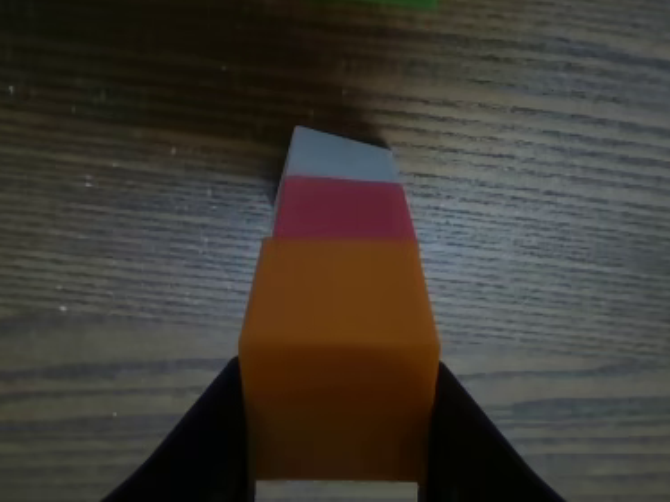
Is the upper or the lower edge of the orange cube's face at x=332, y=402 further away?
lower
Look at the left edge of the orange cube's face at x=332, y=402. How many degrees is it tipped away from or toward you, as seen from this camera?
1 deg away
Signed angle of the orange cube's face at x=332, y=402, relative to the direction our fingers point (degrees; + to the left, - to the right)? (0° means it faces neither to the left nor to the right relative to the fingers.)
-3
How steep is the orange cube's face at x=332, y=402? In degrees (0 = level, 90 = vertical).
6 deg
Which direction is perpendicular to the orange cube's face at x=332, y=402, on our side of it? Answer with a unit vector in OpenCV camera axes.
(0.00, 0.40, -0.91)
